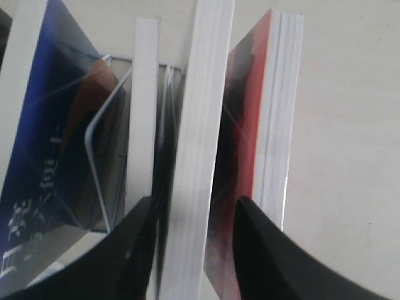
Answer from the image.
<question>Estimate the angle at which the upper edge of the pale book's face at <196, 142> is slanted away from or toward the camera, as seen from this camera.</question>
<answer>away from the camera by 4 degrees</answer>
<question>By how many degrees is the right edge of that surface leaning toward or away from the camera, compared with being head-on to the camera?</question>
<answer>away from the camera by 6 degrees</answer>
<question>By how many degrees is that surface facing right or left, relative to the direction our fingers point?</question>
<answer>right by 6 degrees</answer>
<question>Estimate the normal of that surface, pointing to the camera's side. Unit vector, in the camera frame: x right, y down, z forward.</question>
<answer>(0.12, -0.04, -0.99)</answer>
